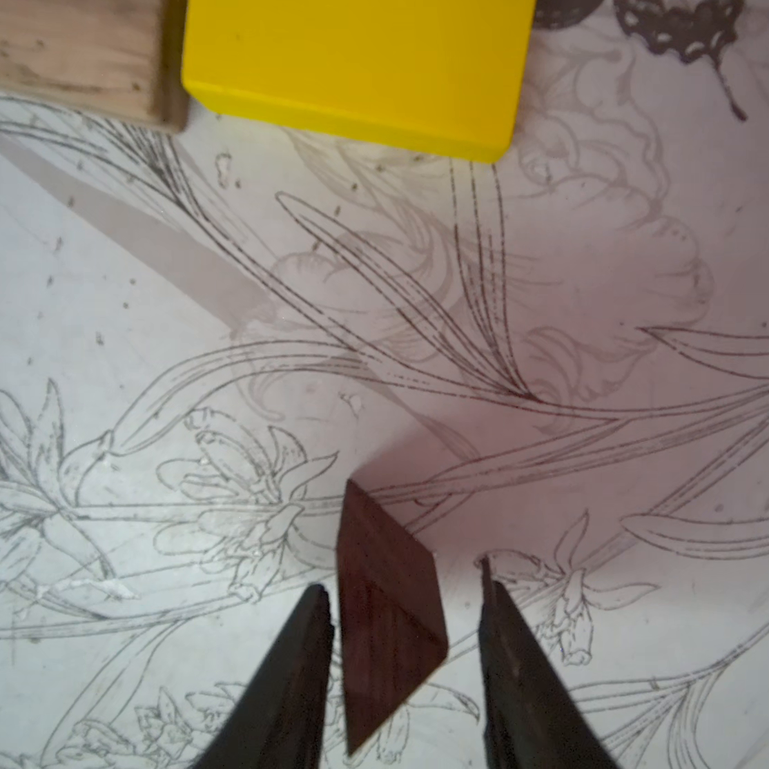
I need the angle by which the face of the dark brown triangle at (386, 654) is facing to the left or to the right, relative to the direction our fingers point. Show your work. Normal (right, down, forward): (0.07, 0.15, -0.99)
Fingers: (0.04, -0.51, 0.86)
Result: 7° to the right
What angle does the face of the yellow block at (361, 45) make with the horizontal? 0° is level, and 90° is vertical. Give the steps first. Normal (right, down, forward): (0.00, 0.24, -0.97)
Up: (0.00, 0.24, -0.97)
Result: 0°
